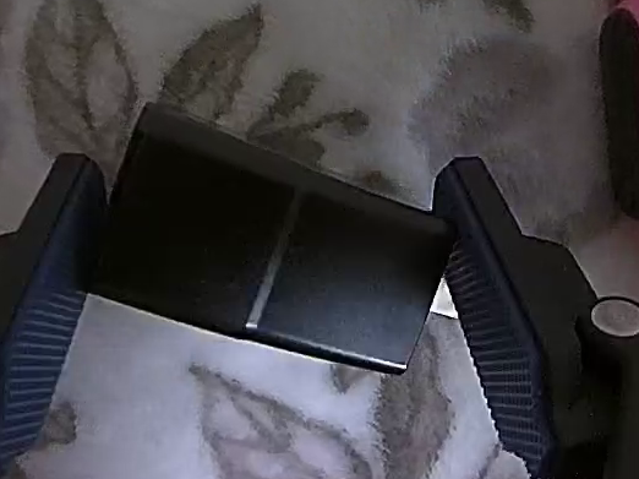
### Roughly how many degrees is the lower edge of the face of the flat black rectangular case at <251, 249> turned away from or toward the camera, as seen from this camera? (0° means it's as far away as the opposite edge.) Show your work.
Normal (right, down, forward): (0.15, 0.25, -0.96)
Result: 15 degrees away

